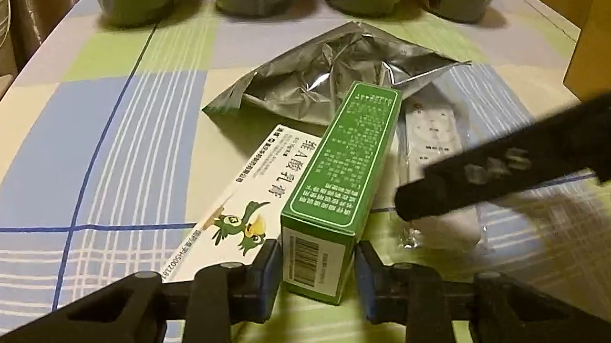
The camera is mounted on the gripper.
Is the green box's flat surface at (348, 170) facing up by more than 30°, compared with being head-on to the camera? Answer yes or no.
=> Yes
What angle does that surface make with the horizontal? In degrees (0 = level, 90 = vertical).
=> 2°
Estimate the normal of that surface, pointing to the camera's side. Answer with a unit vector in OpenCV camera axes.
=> x=0.08, y=-0.70, z=-0.71
